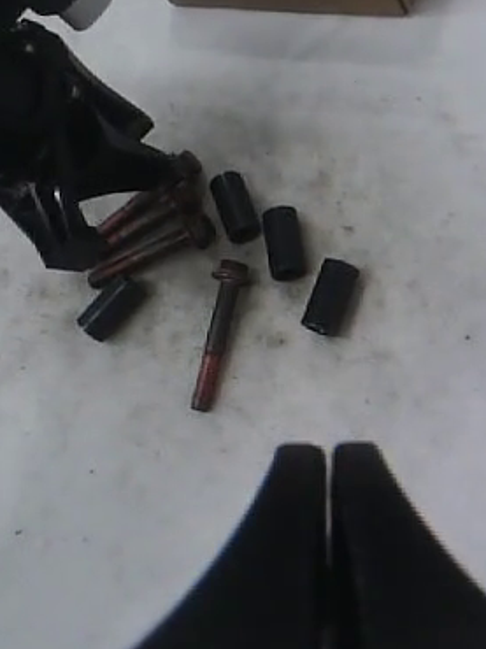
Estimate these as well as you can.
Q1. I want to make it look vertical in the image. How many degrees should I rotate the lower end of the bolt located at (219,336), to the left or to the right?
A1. turn it right by 13 degrees

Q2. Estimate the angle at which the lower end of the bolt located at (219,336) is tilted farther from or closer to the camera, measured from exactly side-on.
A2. closer by 5 degrees

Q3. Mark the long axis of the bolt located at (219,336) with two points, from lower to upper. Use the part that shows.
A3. (201,412) and (236,262)

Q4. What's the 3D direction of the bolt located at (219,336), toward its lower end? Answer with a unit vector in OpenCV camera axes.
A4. x=-0.22, y=0.97, z=-0.10

